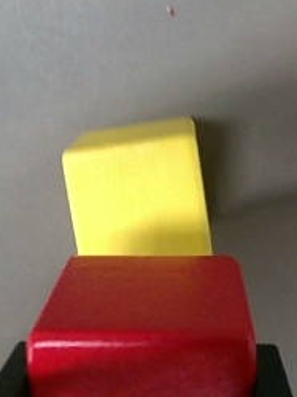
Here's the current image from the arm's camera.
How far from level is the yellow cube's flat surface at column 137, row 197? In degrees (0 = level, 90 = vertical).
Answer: 4°.
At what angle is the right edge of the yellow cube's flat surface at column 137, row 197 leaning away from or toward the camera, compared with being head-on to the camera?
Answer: 6° toward the camera.
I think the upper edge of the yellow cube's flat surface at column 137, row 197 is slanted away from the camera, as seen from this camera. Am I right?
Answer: No.
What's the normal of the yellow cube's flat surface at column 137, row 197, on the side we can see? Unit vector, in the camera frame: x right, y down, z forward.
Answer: (-0.08, 0.21, -0.97)
